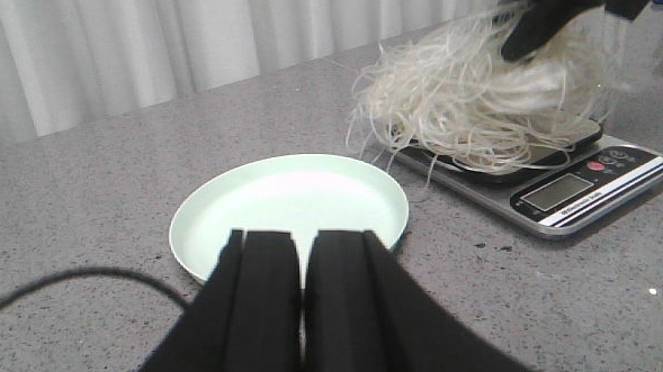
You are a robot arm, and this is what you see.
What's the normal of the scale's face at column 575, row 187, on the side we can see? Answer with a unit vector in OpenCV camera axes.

[-0.07, -0.83, -0.56]

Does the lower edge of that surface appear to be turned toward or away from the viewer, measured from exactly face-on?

toward

